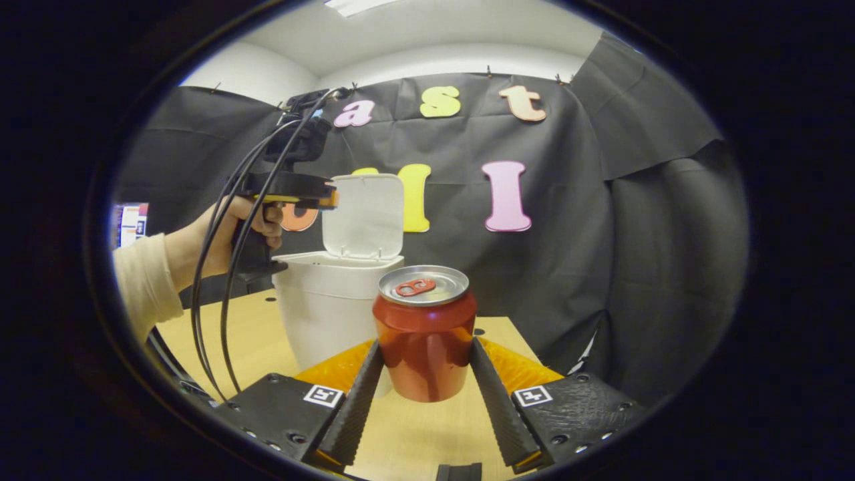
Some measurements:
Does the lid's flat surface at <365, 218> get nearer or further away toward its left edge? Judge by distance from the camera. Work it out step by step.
Normal (right, down, forward): (-0.08, 0.14, -0.99)
Result: further away
